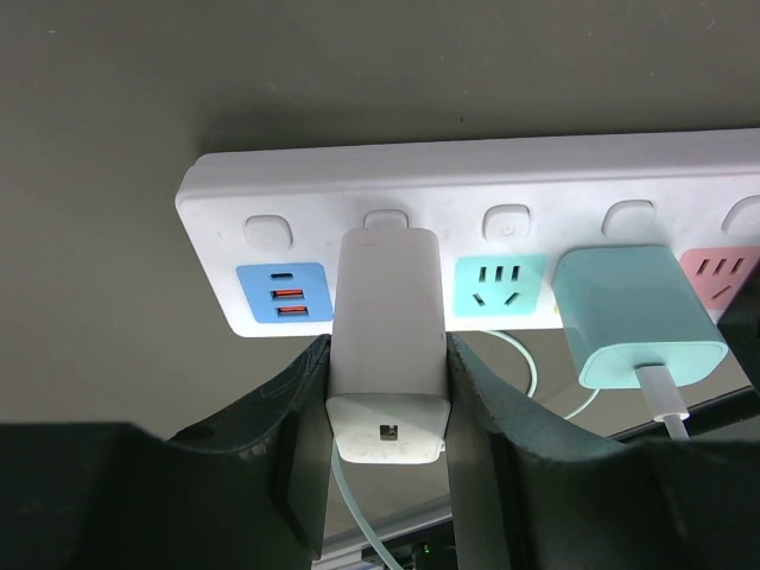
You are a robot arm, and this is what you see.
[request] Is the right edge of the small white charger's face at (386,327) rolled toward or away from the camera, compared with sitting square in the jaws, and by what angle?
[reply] 0°.
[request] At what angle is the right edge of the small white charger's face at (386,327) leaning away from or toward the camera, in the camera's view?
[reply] Toward the camera by 2°.
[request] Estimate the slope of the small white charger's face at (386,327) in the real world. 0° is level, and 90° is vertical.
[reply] 82°.
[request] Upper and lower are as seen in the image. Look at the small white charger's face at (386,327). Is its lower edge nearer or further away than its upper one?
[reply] Nearer.
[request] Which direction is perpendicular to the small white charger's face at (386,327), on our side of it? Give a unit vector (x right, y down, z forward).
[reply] (-0.04, -0.60, -0.80)
